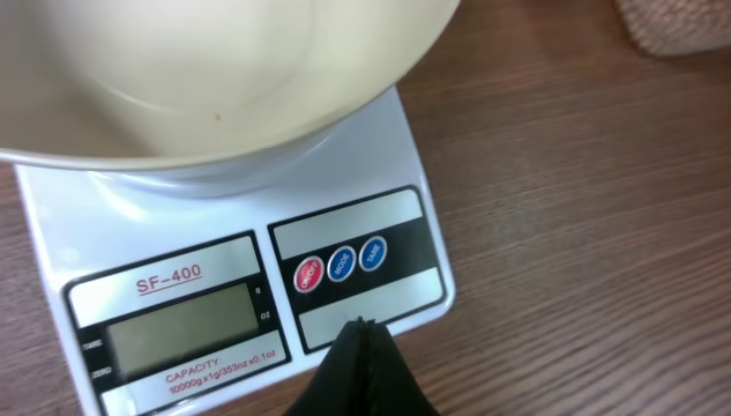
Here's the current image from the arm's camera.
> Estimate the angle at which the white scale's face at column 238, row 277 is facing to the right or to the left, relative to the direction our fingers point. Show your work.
Normal (right, down, forward): [0.26, -0.05, -0.96]
Fingers: [0.01, -0.44, 0.90]
Result: Right by 18°.
